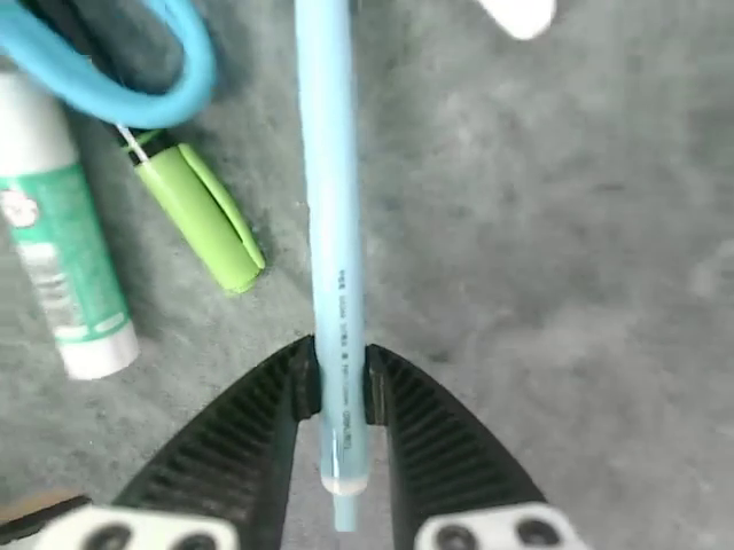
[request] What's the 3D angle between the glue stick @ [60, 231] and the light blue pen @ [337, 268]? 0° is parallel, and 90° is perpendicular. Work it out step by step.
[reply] Ends: lower [100, 377]; upper [18, 71]
Axis, upper to lower (right, down, forward): [0.01, 0.90, 0.43]
Other ends: upper [324, 0]; lower [348, 531]
Other axis, lower to upper: [-0.03, -0.96, -0.28]
Result: 9°
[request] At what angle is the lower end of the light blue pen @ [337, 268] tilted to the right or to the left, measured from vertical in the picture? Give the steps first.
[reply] Ends: lower [348, 531]; upper [324, 0]
Result: 3° to the right
